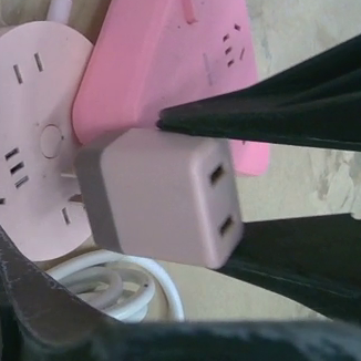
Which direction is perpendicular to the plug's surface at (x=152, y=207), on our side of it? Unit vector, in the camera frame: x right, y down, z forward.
(-0.39, 0.45, -0.80)
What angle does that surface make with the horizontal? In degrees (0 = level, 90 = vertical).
73 degrees.
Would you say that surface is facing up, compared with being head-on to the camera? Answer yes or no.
No.
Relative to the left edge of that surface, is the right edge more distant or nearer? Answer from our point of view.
Nearer.
